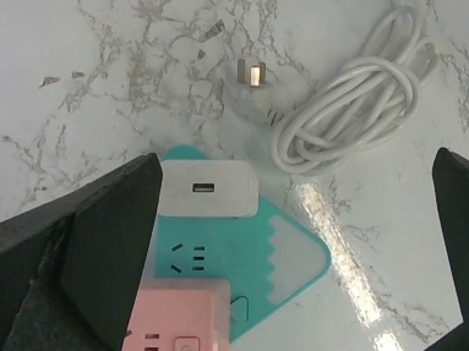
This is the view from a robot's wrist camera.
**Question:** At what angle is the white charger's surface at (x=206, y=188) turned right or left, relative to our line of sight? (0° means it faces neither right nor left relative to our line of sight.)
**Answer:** left by 9°

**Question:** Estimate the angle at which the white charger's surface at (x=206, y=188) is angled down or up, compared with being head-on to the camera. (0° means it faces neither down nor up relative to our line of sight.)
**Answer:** up by 4°

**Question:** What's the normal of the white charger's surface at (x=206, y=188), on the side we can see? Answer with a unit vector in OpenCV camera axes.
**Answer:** x=-0.11, y=-0.10, z=-0.99

